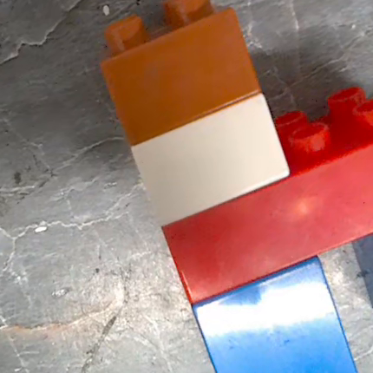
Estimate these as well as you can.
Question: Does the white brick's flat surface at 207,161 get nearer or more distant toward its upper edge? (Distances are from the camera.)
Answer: Nearer

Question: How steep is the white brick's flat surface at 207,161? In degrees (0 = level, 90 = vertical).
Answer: 1 deg

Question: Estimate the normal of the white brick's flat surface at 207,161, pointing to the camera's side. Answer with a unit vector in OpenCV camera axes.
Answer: [0.11, 0.29, -0.95]

